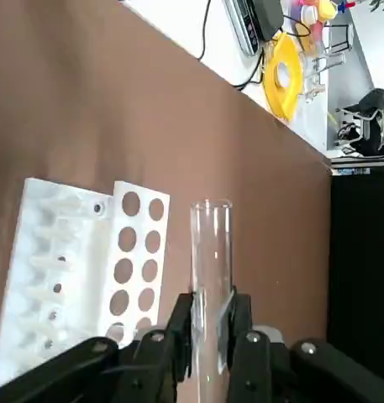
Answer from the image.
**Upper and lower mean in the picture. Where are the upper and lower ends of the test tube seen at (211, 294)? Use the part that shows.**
(213, 200) and (210, 402)

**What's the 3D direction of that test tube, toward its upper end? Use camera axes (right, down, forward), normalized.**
x=0.02, y=-1.00, z=-0.03

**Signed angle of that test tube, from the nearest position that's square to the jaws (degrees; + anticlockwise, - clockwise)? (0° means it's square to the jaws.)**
-1

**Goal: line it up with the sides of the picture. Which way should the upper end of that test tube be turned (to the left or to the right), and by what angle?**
turn it left by 1°

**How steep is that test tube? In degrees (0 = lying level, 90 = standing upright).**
2°

